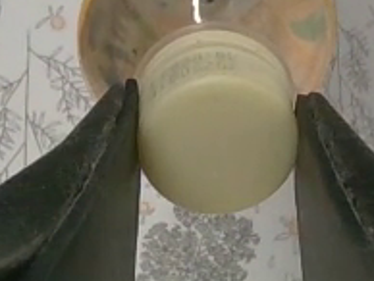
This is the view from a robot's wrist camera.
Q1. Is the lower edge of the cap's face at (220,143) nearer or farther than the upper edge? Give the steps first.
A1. Normal (right, down, forward): [0.04, 0.49, -0.87]
Result: Farther.

